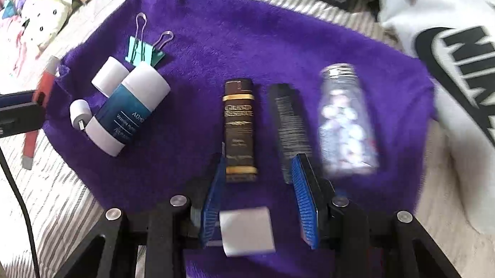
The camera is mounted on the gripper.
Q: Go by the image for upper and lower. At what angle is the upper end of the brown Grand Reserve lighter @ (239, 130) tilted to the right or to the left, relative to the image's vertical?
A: 2° to the left
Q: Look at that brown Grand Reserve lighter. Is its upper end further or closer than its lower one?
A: Further
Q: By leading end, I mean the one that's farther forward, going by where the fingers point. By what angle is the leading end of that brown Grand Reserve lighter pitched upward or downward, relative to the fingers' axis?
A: 47° upward
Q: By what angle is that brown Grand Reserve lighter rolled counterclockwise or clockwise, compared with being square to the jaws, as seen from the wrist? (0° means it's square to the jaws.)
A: 5° counterclockwise
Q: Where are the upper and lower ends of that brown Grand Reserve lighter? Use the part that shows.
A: (237, 78) and (241, 182)
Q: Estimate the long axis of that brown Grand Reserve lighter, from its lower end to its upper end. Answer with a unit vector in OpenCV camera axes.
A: [-0.04, -0.95, 0.32]
